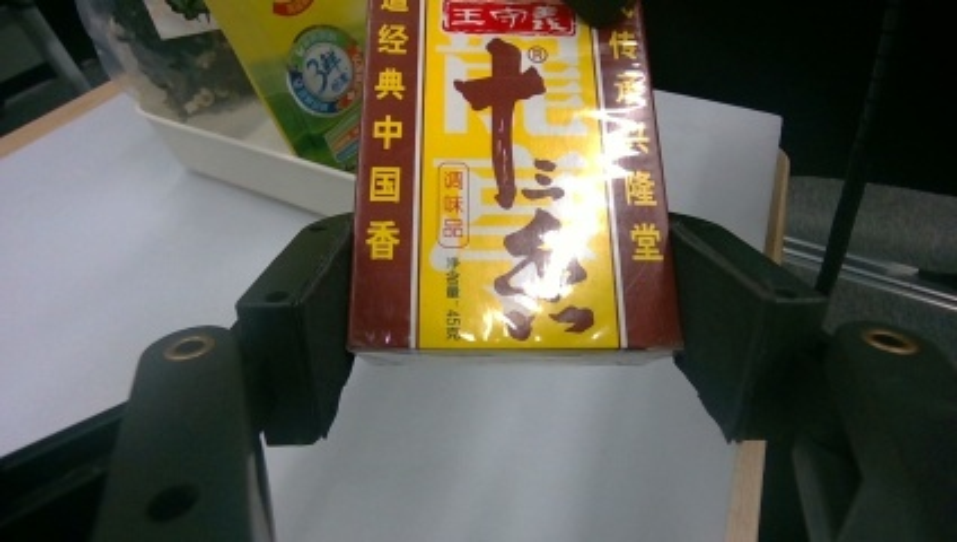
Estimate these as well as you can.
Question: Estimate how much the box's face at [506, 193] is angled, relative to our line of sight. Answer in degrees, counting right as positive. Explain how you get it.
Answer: Normal (right, down, forward): x=0.05, y=-0.27, z=-0.96
Result: 7

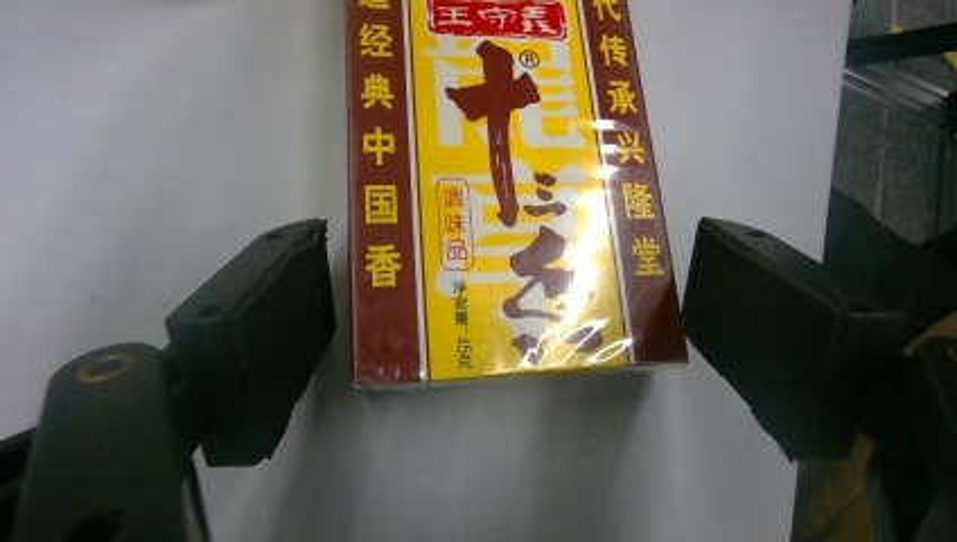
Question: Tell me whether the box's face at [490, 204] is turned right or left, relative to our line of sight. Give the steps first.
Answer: Normal (right, down, forward): x=0.16, y=-0.23, z=-0.96
Result: right

